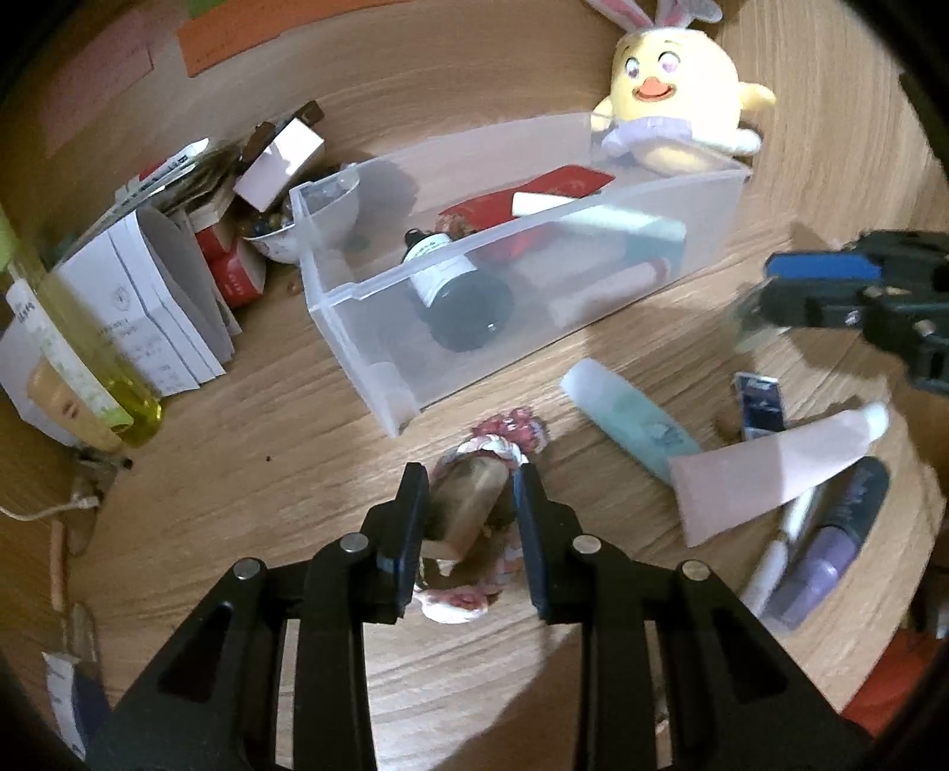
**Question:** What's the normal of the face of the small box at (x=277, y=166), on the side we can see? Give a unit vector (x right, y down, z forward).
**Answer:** x=0.38, y=0.46, z=-0.80

